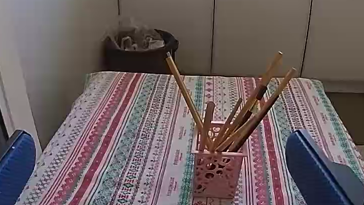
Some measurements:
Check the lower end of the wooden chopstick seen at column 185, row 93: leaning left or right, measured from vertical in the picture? Right.
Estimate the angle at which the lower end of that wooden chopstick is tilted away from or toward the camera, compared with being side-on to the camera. Away from the camera by 3 degrees.
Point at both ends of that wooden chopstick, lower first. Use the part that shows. column 203, row 131 and column 166, row 54
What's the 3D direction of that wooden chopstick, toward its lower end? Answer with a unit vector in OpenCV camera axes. x=0.43, y=0.90, z=0.08
